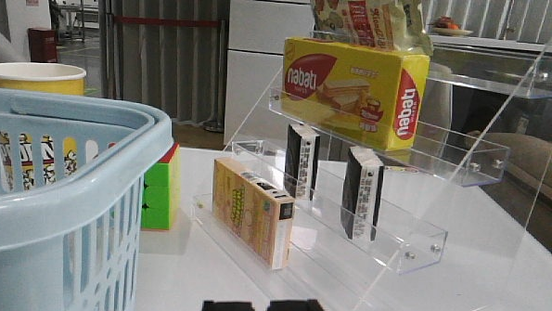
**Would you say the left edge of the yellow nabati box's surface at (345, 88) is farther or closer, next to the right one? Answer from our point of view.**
Farther.

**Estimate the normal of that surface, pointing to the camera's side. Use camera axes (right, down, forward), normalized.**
(-0.84, 0.10, -0.53)

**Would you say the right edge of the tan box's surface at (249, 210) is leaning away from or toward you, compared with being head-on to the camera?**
Toward me.

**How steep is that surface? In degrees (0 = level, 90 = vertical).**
90 degrees.

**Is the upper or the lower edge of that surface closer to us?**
The upper edge.

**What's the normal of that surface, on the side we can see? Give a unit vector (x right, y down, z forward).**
(-0.84, 0.08, -0.53)

